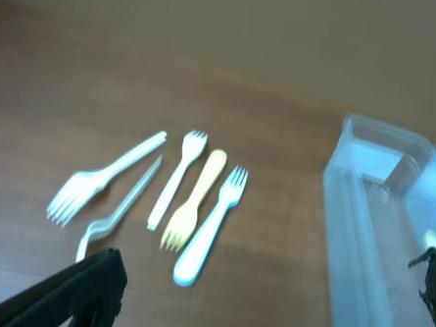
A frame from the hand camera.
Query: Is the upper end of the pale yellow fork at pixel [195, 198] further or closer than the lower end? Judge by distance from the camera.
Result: further
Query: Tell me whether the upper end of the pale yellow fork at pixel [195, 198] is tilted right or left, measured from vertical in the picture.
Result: right
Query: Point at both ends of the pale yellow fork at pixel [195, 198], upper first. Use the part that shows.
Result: [222, 150] and [166, 250]
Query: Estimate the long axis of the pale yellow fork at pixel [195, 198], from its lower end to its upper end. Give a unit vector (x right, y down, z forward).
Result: (0.33, -0.61, 0.72)
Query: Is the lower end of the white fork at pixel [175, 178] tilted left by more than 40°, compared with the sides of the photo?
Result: no
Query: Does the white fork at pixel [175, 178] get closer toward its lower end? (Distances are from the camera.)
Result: yes
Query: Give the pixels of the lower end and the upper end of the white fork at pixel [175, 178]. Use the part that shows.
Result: [148, 229] and [201, 131]
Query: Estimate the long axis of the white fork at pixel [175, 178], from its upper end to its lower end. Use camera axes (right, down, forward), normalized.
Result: (-0.28, 0.67, -0.69)
